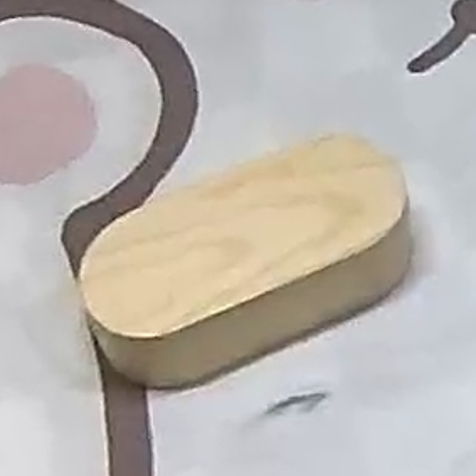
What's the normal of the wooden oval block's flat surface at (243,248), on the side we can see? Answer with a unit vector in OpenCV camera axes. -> x=-0.17, y=-0.59, z=-0.79
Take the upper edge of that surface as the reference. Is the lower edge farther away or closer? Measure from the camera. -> closer
